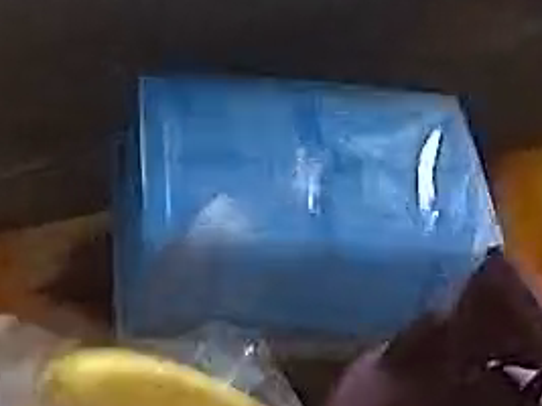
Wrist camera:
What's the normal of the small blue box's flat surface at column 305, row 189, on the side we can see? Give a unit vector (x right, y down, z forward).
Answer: x=0.21, y=-0.61, z=-0.76
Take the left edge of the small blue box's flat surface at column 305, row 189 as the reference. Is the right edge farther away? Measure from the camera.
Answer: Yes.
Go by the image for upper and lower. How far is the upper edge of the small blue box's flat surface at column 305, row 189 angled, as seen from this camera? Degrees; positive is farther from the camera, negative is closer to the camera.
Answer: 40
